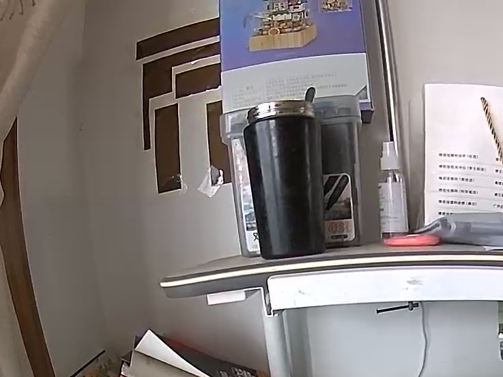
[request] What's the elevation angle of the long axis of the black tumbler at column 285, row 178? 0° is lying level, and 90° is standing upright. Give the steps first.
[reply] Ends: upper column 274, row 101; lower column 298, row 256
Axis, lower to upper (right, down, forward): (-0.18, -0.98, 0.05)
Up: (-0.12, -0.99, 0.10)
Result: 85°
